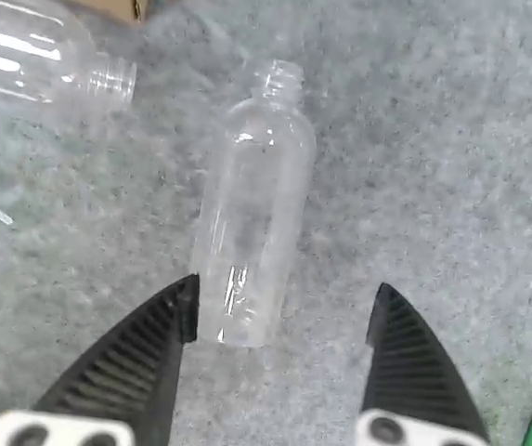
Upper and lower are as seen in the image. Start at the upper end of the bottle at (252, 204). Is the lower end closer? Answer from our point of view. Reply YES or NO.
NO
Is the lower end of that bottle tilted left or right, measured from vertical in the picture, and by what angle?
left by 10°
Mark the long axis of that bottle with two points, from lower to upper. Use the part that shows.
(228, 344) and (276, 60)
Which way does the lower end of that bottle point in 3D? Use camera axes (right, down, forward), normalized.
x=-0.17, y=0.97, z=0.17
